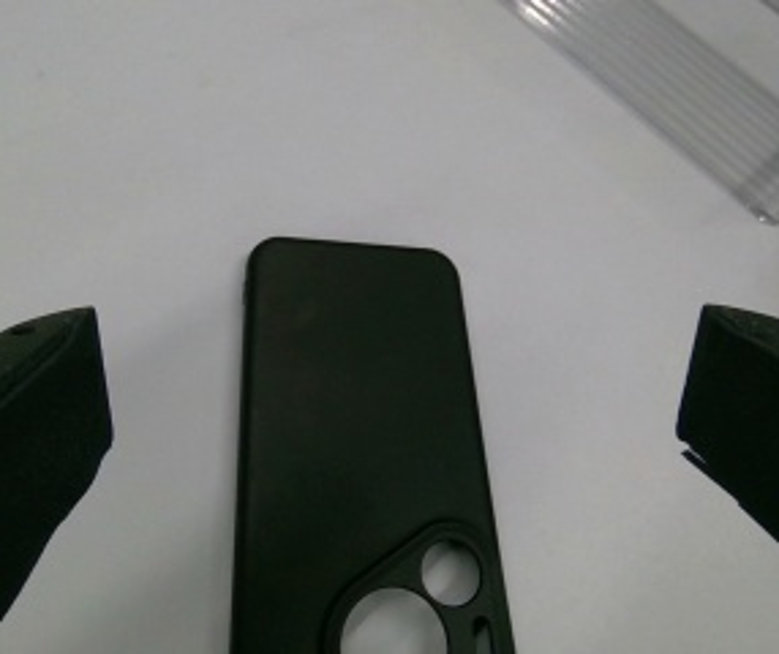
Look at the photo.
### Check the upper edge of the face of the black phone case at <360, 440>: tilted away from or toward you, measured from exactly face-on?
away

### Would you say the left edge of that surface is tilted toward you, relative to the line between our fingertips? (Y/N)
Y

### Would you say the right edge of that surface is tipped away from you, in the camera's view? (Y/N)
Y

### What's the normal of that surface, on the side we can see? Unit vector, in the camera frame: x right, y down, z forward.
[0.24, -0.46, -0.86]

